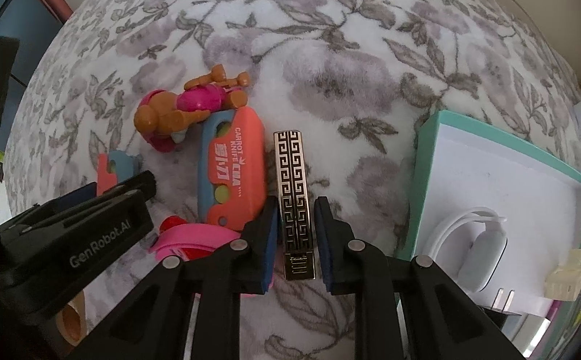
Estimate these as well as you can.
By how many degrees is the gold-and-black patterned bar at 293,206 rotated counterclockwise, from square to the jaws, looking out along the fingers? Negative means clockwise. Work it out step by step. Ends: upper 286,131; lower 301,280
Axis, lower to upper (right, down, forward): [-0.09, -0.99, 0.14]
Fingers: [0.01, -0.41, 0.91]
Result: 7
